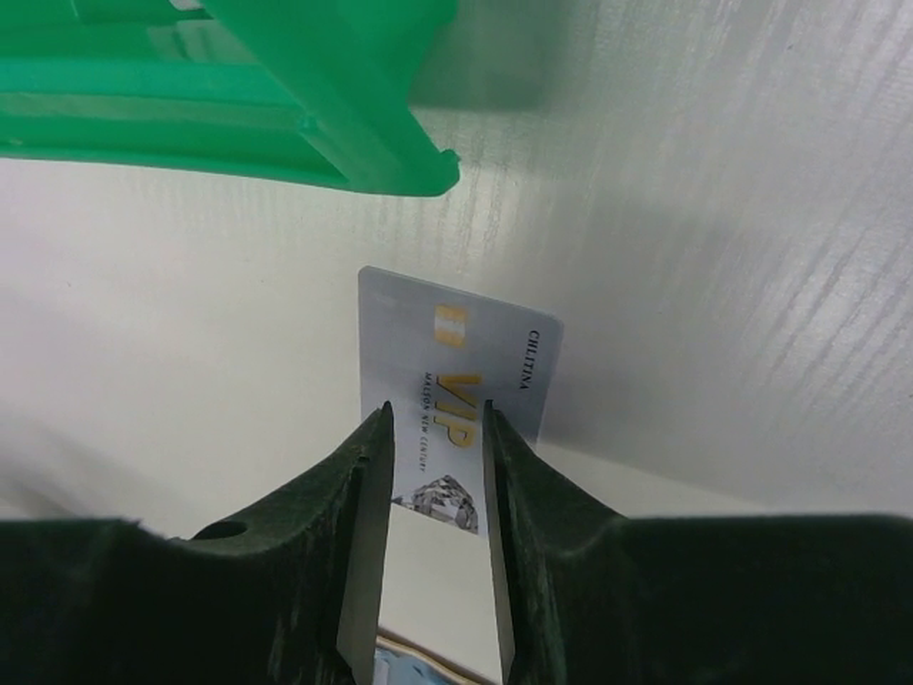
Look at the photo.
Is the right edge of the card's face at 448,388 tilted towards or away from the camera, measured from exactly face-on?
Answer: towards
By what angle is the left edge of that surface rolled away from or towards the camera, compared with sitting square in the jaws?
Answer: away by 22 degrees
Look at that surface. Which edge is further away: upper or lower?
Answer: lower
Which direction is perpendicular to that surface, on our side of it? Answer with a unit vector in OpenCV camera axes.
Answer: [-0.38, 0.50, -0.78]
